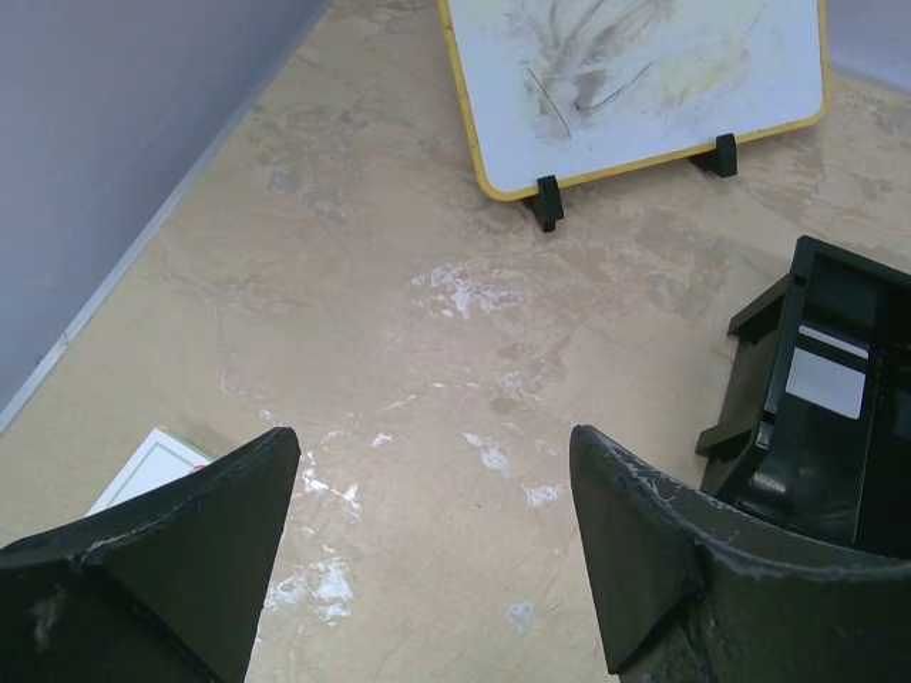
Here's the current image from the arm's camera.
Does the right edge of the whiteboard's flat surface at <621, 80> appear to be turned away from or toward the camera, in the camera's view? away from the camera
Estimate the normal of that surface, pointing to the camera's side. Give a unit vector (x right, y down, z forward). x=0.21, y=0.15, z=-0.97
